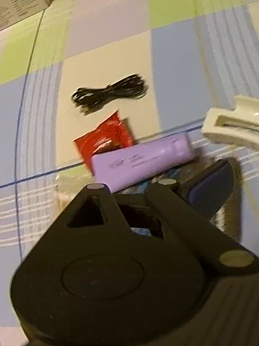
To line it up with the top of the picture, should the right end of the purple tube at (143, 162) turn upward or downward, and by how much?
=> Turn it downward by 19°
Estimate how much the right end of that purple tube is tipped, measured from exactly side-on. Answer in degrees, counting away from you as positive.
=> -21
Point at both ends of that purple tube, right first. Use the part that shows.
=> (192, 145) and (94, 178)
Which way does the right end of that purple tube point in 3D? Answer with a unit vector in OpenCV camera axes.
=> [0.86, -0.30, -0.40]
